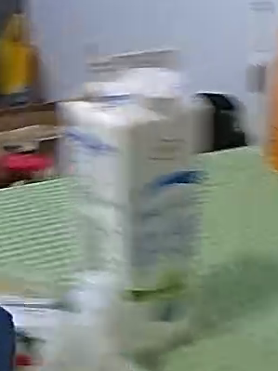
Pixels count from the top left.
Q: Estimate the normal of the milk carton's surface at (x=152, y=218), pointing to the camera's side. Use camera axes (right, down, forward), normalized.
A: (0.54, 0.34, -0.77)
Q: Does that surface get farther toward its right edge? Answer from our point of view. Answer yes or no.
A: Yes.
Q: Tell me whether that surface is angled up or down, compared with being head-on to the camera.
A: Down.
